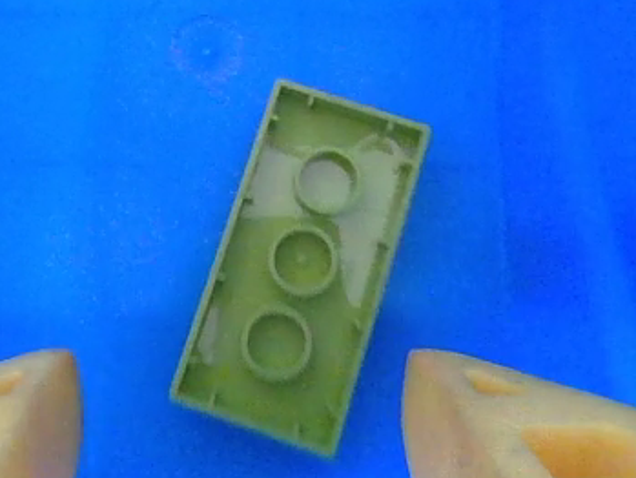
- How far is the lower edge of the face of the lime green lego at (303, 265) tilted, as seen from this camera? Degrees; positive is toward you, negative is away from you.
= 3
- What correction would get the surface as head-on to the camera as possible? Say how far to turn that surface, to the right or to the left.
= turn it left by 2°
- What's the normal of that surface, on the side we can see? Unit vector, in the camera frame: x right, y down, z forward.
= [0.06, -0.08, -0.99]
